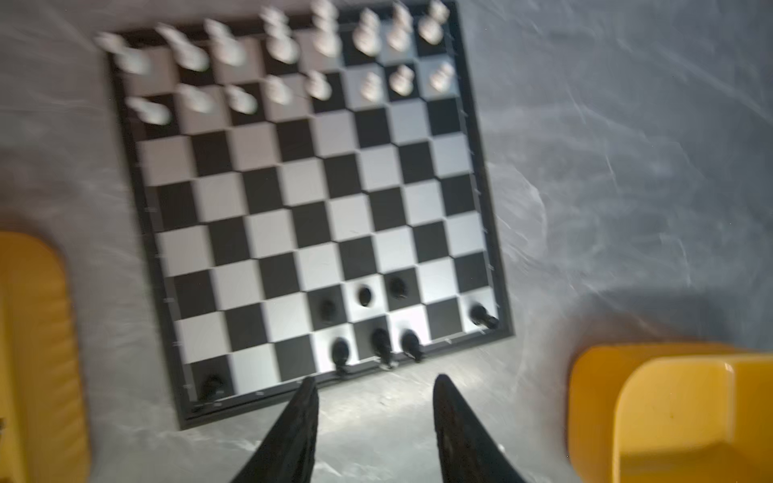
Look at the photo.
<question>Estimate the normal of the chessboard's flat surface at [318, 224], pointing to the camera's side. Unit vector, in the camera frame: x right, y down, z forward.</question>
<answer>(0.17, 0.02, -0.99)</answer>
